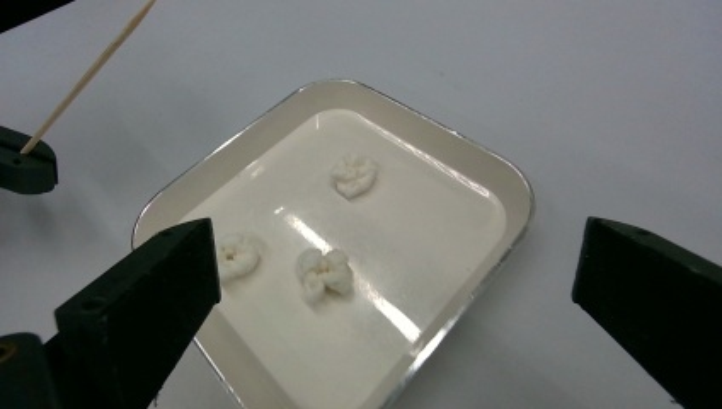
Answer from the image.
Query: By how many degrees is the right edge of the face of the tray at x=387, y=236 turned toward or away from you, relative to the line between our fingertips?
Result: 8 deg toward
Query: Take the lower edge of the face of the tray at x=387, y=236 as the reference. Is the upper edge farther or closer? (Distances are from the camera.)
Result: farther
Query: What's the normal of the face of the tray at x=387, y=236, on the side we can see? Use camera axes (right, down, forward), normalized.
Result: x=-0.14, y=-0.56, z=-0.82
